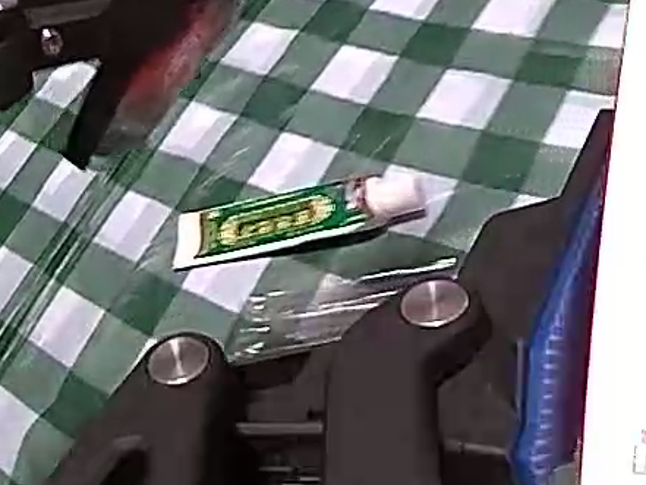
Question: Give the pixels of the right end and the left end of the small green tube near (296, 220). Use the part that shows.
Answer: (426, 191) and (167, 245)

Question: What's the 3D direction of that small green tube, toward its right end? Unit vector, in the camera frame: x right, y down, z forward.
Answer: (0.89, -0.21, -0.41)

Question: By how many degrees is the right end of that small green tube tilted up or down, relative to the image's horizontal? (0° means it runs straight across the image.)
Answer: Up by 12 deg.

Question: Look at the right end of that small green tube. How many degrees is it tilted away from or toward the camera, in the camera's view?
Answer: Toward by 26 deg.

